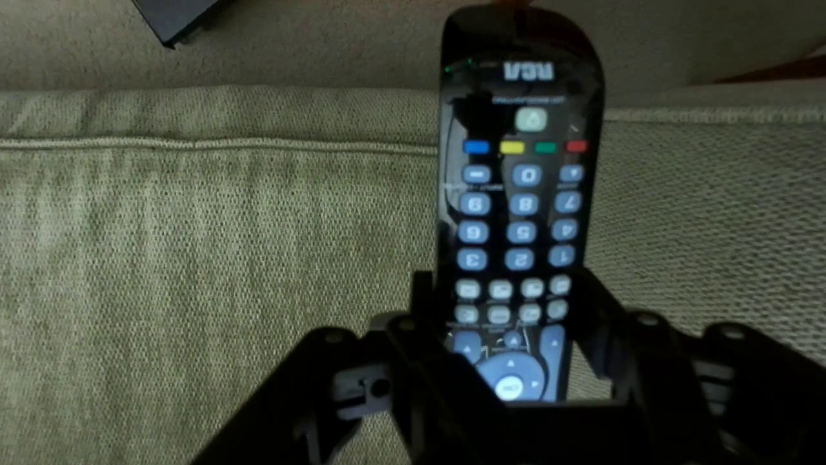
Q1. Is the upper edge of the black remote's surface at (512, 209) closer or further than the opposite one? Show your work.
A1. Normal (right, down, forward): [0.07, 0.30, -0.95]
Result: Closer

